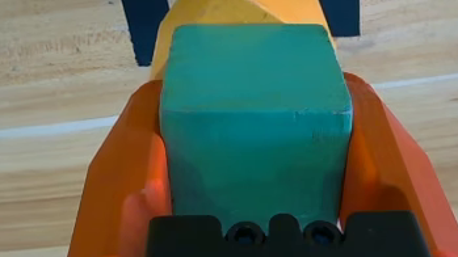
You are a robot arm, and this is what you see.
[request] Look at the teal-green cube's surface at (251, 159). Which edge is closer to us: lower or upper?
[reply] the upper edge
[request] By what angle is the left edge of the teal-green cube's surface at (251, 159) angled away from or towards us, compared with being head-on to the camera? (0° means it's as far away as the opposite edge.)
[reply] 3 degrees towards us
